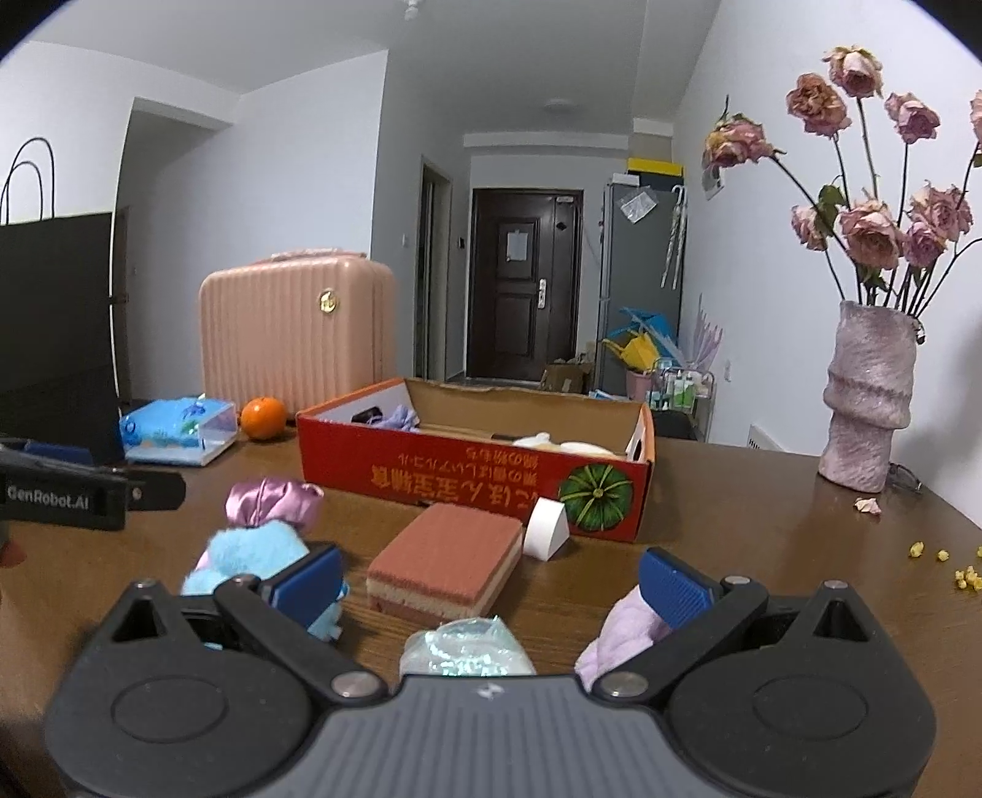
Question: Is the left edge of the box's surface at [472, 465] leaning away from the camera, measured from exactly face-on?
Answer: yes

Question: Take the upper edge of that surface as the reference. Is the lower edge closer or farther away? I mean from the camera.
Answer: farther away

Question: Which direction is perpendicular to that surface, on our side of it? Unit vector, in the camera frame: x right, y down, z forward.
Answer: x=-0.30, y=0.23, z=-0.93

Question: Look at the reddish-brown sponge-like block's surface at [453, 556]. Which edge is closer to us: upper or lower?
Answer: the lower edge

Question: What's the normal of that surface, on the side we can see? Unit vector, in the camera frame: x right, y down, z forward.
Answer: x=0.04, y=-0.97, z=-0.24

